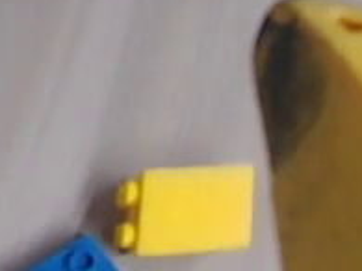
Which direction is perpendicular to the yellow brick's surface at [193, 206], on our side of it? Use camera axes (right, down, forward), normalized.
x=0.20, y=-0.14, z=-0.97

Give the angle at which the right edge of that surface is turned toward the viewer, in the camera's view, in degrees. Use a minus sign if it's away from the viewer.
-13

